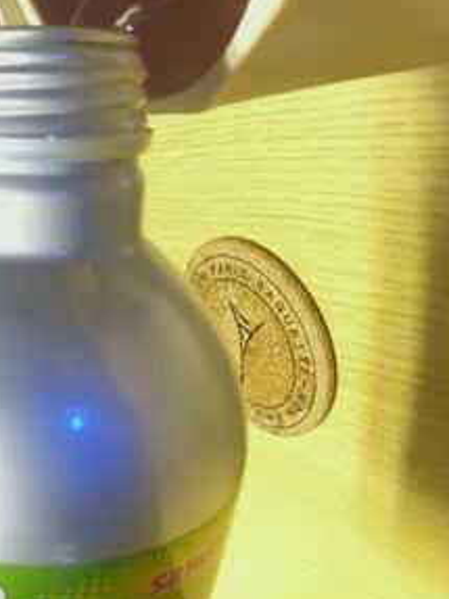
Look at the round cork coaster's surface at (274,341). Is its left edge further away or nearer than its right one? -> Further away.
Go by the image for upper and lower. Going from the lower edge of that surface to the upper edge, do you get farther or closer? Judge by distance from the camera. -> Closer.
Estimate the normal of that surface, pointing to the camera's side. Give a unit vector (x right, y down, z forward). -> (-0.75, 0.36, -0.56)
